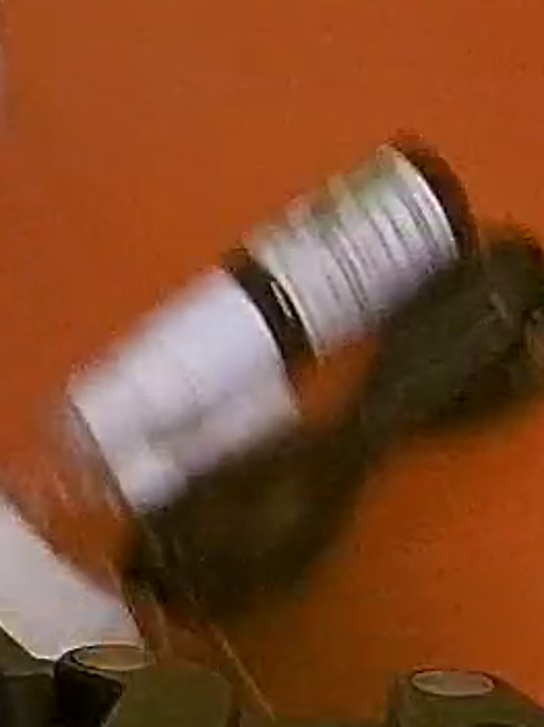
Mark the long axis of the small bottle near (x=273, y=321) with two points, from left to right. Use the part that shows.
(x=92, y=469) and (x=448, y=167)
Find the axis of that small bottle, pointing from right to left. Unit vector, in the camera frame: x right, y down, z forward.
(-0.75, 0.61, -0.25)
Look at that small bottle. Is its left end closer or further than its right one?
closer
